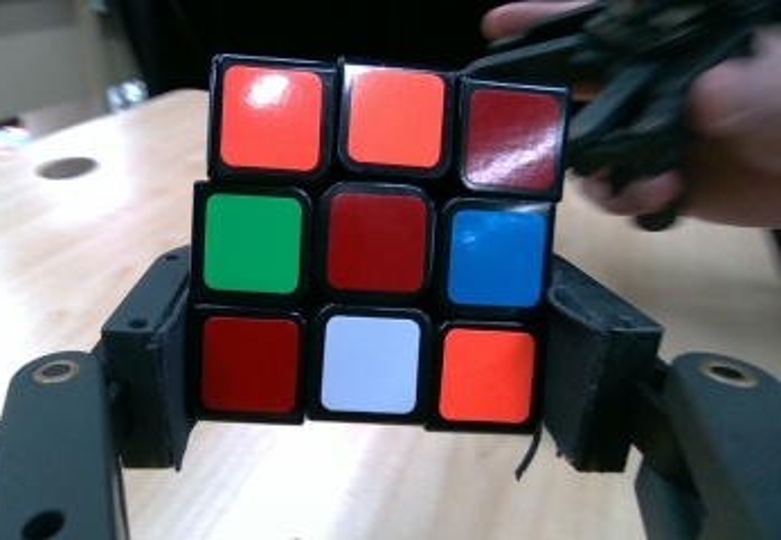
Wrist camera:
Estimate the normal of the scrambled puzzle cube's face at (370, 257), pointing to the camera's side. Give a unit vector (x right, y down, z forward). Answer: (0.17, 0.04, -0.98)
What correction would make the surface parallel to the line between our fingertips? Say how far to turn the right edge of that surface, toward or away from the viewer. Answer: 0°
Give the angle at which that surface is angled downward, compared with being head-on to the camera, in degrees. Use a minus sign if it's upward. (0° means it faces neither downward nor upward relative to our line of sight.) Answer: 1
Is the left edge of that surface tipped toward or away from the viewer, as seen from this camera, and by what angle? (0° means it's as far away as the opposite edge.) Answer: toward by 7°
